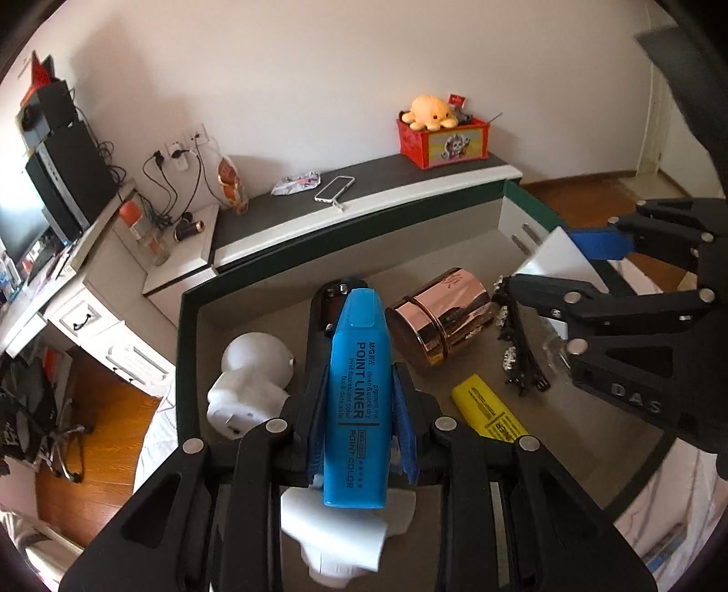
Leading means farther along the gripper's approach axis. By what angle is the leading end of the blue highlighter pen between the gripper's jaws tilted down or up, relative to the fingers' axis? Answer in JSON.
{"direction": "up", "degrees": 37}
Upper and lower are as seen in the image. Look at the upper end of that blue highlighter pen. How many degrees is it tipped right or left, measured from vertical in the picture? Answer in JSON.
{"direction": "right", "degrees": 1}
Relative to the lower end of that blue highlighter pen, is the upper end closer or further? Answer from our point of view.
further
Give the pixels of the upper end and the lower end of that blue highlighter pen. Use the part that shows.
(361, 288) and (357, 508)
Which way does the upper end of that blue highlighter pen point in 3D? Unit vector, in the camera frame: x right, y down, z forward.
(0.00, -0.78, 0.62)
